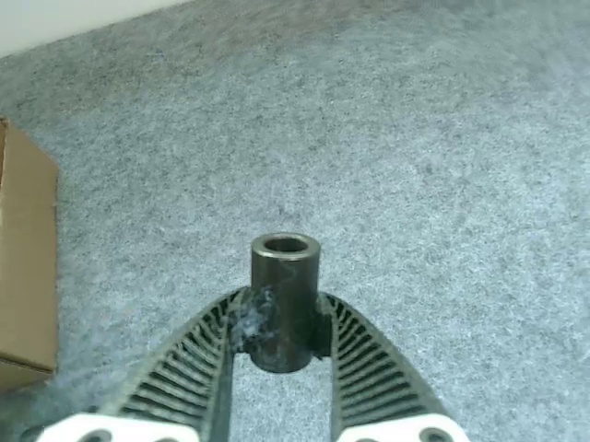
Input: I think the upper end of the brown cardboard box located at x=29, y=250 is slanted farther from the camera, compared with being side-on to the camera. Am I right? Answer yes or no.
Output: yes
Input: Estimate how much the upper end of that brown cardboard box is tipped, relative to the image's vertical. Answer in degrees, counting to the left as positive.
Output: 1
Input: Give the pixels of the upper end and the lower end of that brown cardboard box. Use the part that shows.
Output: x=27, y=119 and x=32, y=385
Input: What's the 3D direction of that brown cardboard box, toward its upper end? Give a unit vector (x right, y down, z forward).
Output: [-0.30, -0.84, 0.46]
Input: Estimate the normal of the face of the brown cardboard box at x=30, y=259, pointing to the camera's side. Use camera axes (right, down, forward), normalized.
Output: [0.95, -0.30, 0.07]
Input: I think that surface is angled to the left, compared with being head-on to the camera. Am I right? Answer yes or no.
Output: no
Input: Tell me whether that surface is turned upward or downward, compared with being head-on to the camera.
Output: upward
